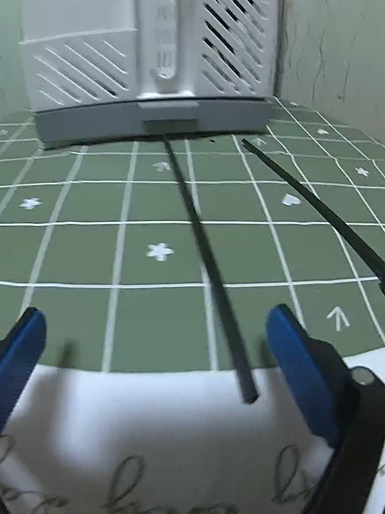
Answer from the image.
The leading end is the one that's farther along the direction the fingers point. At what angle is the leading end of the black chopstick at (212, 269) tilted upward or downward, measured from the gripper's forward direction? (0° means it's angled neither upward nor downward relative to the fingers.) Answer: Upward by 26 degrees
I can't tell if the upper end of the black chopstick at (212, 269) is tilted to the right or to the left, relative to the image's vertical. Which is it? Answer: To the left
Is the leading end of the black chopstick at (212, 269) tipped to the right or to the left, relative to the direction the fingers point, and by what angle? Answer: To the left by 8 degrees
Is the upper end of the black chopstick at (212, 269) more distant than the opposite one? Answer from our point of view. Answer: Yes
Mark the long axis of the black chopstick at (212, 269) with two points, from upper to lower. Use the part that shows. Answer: (164, 137) and (253, 403)
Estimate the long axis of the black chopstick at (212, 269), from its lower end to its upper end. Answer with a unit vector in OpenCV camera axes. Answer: x=-0.21, y=-0.72, z=0.67
